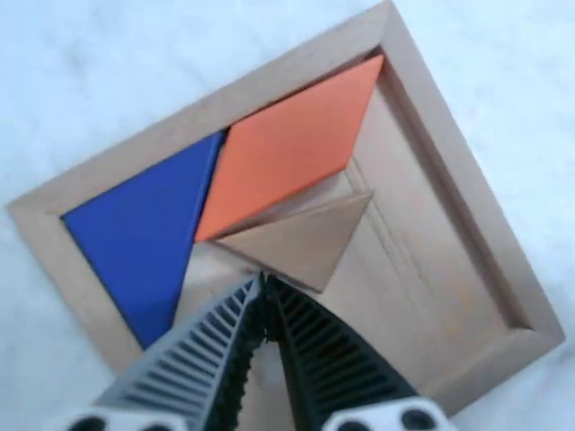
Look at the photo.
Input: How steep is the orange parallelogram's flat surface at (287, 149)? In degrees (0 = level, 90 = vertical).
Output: 1 degree.
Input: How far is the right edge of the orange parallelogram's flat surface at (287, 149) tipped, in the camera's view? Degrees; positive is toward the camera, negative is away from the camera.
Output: -4
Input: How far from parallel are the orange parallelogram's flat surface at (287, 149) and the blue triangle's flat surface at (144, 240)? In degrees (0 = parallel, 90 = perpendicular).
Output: 2 degrees.
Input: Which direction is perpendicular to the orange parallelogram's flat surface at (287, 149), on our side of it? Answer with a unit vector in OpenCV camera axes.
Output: [0.06, 0.00, -1.00]
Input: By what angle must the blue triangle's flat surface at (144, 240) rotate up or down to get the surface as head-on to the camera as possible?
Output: Turn it up by 4 degrees.
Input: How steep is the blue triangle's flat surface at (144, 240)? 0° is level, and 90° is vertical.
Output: 2 degrees.
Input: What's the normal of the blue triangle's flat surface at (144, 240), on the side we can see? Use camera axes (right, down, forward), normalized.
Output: [0.04, 0.02, -1.00]
